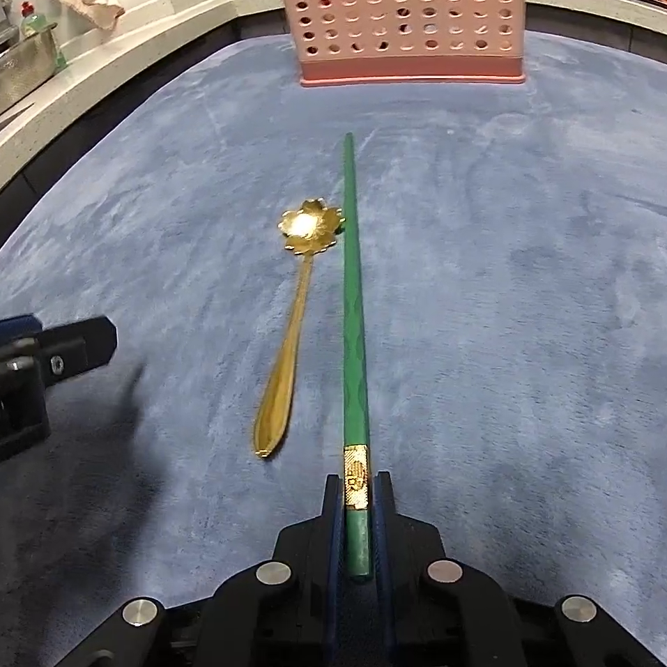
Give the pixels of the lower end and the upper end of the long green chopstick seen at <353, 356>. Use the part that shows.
<360, 580> and <348, 133>
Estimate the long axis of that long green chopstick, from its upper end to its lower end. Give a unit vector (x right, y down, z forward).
[0.00, 0.79, -0.61]
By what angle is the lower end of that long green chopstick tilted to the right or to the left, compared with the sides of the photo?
2° to the right
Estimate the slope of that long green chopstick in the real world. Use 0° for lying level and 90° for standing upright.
1°
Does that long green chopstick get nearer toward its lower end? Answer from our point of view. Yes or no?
Yes
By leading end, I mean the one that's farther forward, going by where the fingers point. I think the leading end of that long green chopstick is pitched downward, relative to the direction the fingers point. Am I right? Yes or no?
No
